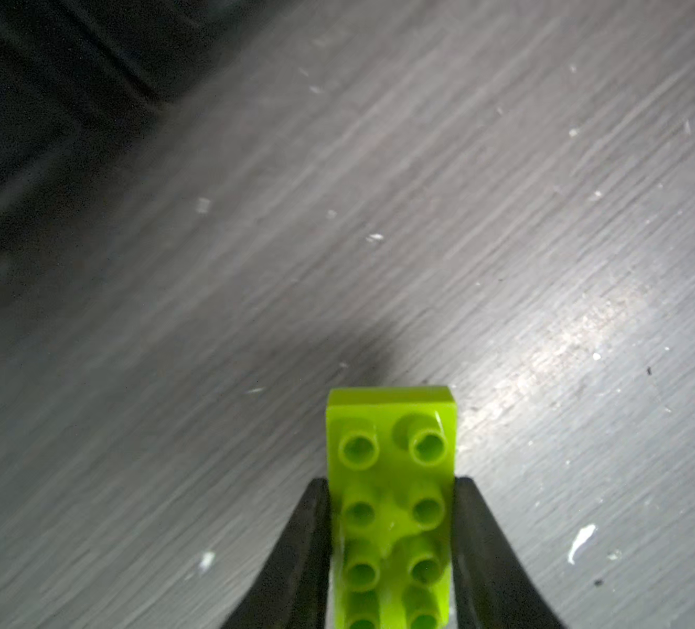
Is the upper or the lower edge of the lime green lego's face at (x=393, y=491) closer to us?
The upper edge.

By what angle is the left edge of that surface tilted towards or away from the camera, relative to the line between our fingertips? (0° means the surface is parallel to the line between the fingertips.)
Towards the camera by 3 degrees.

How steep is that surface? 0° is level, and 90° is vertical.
5 degrees.

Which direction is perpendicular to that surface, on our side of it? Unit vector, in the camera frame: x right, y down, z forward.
x=-0.05, y=0.10, z=-0.99

